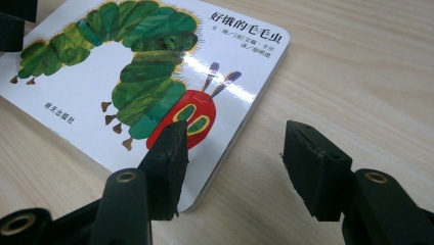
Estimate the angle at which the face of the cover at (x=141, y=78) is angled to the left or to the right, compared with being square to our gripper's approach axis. to the left by 8°
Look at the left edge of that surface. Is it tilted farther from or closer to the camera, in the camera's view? farther from the camera
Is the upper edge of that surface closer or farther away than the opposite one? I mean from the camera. farther away
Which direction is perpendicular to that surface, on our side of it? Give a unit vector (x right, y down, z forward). (-0.10, -0.40, -0.91)
